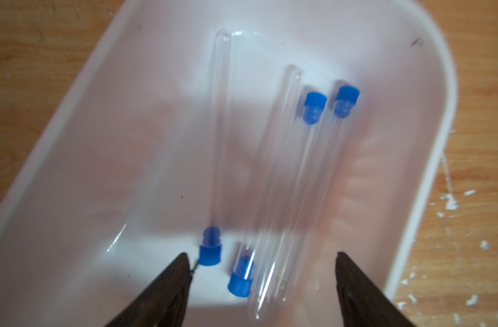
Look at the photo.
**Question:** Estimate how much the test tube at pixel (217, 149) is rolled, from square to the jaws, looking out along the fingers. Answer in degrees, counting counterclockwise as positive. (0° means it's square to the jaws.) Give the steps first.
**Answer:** Ends: upper (224, 30); lower (210, 265)
Axis, lower to upper (right, down, forward): x=0.04, y=-1.00, z=0.05
Fingers: x=0.07, y=-0.47, z=0.88
Result: -3

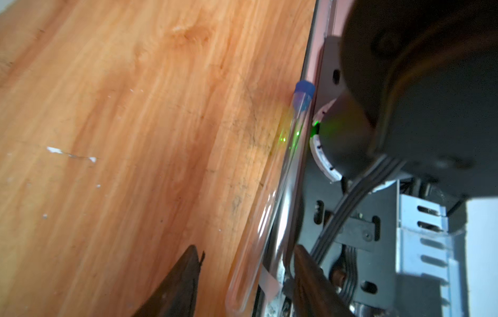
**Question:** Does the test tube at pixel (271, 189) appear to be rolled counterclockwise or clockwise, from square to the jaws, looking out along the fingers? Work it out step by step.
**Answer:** Ends: upper (306, 80); lower (230, 315)
Axis, lower to upper (right, down, forward): x=0.36, y=-0.90, z=0.25
Fingers: x=-0.01, y=-0.47, z=0.88
Result: clockwise

